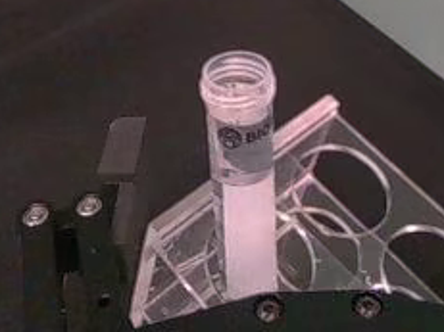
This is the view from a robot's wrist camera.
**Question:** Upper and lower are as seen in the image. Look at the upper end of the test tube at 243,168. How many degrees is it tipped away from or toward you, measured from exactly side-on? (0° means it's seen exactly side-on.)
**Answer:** 38° toward

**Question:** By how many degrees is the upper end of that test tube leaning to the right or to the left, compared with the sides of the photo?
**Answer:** 4° left

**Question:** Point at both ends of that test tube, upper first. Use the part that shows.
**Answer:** 234,52 and 252,298

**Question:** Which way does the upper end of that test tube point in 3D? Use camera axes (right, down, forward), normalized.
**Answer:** [-0.08, -0.80, -0.60]

